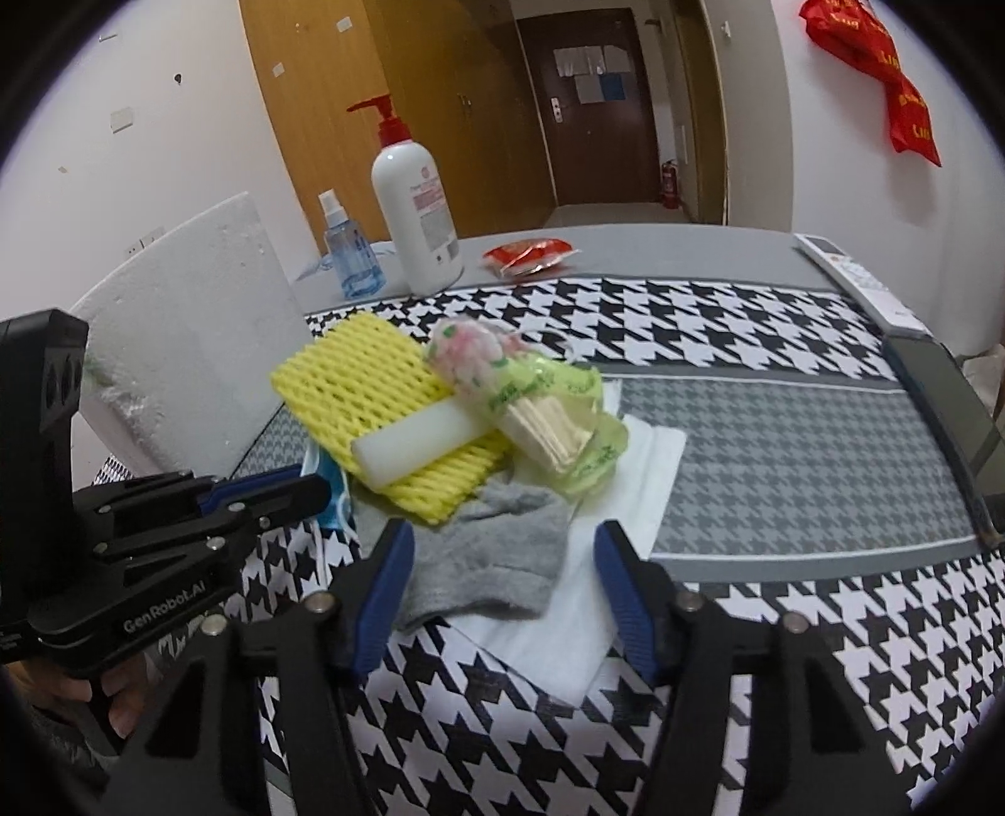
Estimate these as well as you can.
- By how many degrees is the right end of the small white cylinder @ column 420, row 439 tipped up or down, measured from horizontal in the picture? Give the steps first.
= Ends: right column 484, row 408; left column 358, row 470
Result: Up by 26 degrees
